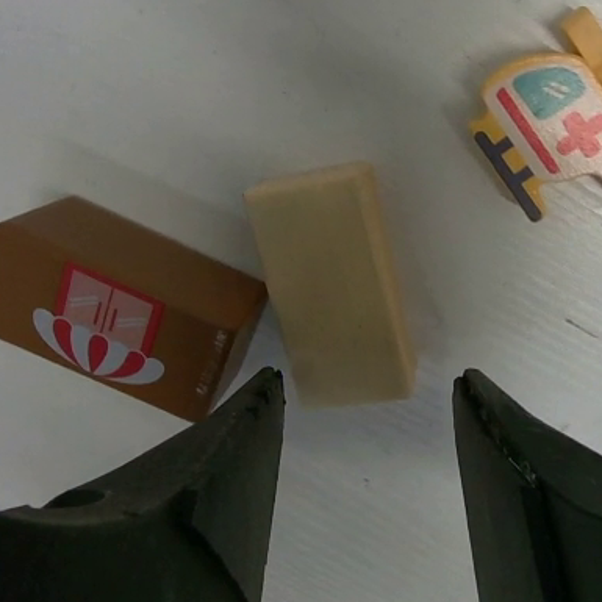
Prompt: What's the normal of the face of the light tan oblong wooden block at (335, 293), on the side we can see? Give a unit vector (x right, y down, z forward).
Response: (-0.25, 0.35, -0.90)

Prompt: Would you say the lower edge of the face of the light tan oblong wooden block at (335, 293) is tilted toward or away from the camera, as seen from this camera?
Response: Away from the camera

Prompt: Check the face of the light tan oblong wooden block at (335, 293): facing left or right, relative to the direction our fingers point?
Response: Left

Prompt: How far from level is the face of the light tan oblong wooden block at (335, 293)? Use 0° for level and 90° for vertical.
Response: 1 degree

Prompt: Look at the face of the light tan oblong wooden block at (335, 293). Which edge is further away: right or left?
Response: The left edge

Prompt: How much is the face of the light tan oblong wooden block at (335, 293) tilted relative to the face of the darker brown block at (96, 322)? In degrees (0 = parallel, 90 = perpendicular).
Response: 2 degrees

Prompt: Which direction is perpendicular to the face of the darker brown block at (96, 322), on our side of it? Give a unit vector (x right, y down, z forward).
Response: (-0.22, 0.37, -0.90)

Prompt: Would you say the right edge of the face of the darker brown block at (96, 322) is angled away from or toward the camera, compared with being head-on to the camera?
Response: Toward the camera

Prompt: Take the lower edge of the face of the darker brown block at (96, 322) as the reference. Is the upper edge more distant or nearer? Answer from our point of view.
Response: Nearer

